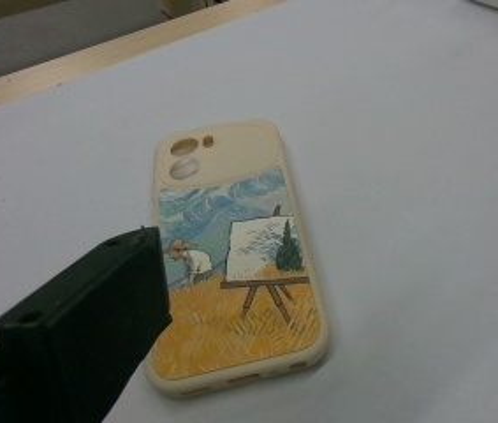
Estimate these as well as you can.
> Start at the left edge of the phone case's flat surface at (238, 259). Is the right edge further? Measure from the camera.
no
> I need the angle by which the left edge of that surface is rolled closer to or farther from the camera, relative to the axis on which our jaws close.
farther from the camera by 2 deg
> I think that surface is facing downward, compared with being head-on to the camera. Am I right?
no
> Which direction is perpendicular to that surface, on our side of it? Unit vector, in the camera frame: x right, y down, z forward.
x=-0.18, y=-0.66, z=-0.73
